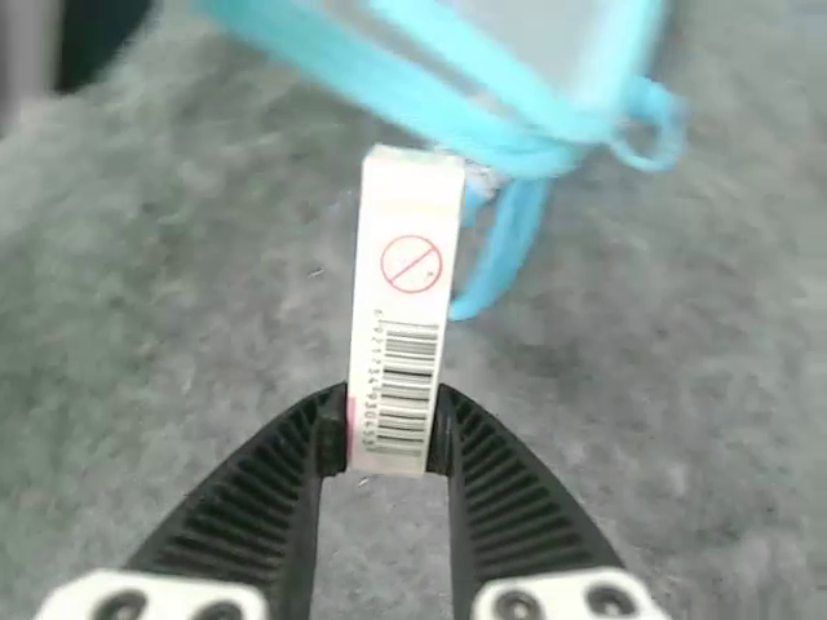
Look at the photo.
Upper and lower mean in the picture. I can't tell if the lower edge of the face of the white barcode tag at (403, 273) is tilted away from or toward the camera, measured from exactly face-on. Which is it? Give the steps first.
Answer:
Normal (right, down, forward): x=-0.01, y=0.50, z=-0.87
Result: away
